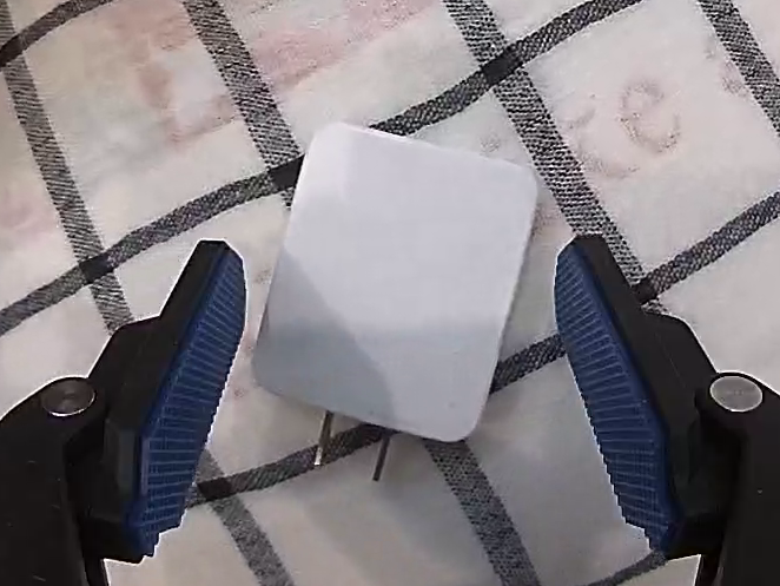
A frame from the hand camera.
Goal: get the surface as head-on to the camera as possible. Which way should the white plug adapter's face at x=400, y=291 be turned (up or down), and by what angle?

Turn it up by 6 deg

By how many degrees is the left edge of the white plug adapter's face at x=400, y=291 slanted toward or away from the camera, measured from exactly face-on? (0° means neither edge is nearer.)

Away from the camera by 4 deg

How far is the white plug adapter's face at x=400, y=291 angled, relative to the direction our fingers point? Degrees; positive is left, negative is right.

5

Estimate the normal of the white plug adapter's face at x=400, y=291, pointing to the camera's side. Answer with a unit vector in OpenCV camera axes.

[-0.08, 0.10, -0.99]

